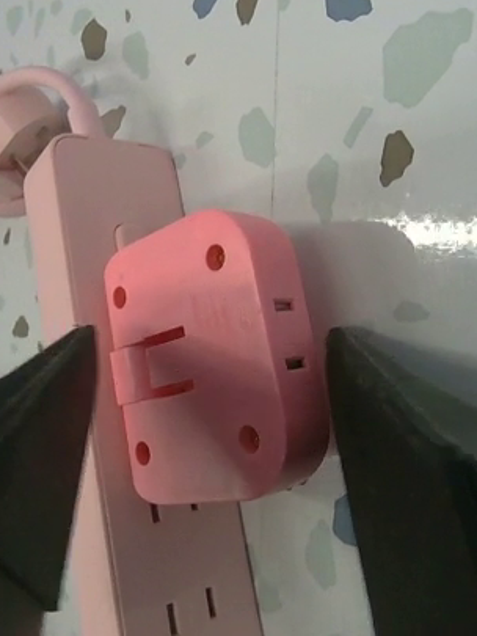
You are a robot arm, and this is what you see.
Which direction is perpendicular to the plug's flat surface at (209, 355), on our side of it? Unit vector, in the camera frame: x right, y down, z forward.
x=-0.67, y=0.03, z=-0.74

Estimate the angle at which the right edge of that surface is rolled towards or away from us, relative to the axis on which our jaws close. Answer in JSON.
{"direction": "towards", "degrees": 44}

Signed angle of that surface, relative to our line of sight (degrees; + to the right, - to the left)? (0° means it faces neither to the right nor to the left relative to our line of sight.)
-45

